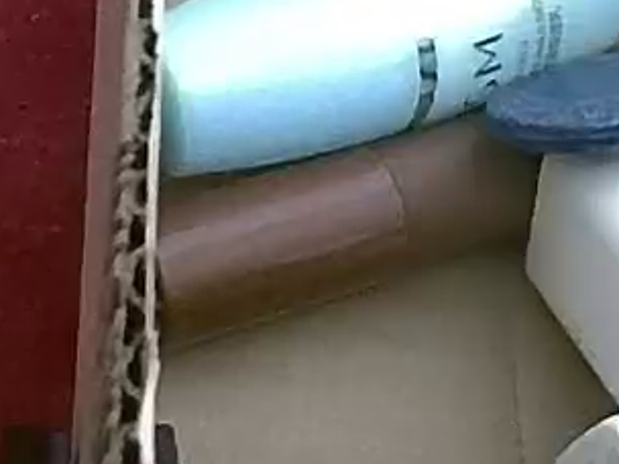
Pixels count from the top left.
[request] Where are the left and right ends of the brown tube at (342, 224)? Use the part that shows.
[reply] (148, 284) and (534, 162)
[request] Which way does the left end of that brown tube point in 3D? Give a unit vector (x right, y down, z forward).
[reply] [-0.91, 0.28, -0.32]
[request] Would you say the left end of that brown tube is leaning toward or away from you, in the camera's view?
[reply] Toward me.
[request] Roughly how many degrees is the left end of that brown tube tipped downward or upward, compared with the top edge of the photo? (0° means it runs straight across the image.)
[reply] 18 degrees downward.
